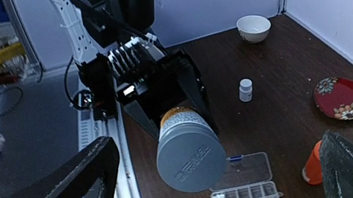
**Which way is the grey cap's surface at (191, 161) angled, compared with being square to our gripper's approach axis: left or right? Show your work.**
Normal (right, down, forward): [0.11, 0.12, -0.99]
Fingers: [0.13, -0.66, 0.74]
Result: Right.

